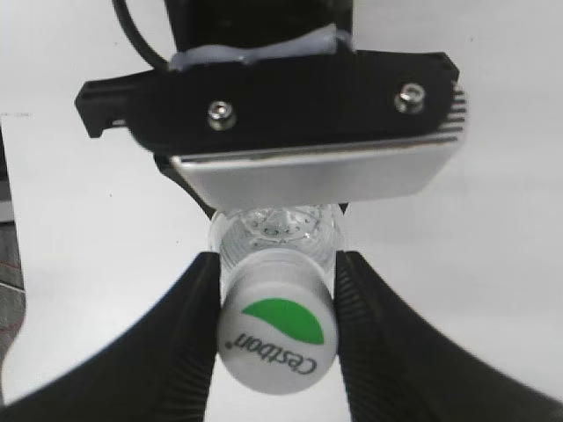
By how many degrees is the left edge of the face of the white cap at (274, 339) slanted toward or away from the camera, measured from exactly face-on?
5° away from the camera.
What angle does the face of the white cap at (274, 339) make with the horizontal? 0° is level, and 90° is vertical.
3°.
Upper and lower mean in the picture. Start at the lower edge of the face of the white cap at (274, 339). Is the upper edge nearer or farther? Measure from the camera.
Nearer.
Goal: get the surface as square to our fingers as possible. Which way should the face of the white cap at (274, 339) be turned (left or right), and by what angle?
Turn it 5° right.
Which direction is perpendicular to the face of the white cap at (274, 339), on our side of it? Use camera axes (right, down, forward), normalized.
x=-0.05, y=0.23, z=-0.97
